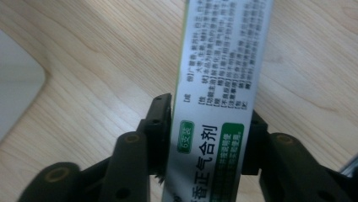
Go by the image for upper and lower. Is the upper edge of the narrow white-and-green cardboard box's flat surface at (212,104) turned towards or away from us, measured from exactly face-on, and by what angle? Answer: 7 degrees towards us
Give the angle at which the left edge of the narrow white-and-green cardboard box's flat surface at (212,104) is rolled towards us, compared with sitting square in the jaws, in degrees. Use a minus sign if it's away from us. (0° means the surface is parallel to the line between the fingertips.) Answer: -3
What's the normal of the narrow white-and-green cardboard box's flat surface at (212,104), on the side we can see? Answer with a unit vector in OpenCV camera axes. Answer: x=-0.05, y=0.10, z=-0.99
